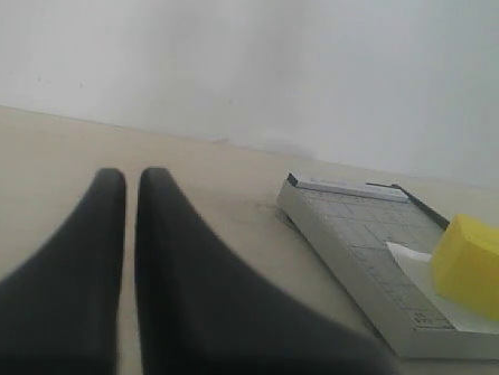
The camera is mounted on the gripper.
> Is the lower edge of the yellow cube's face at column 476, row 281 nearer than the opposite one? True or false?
False.
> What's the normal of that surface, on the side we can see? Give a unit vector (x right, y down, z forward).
[-0.22, 0.38, -0.90]
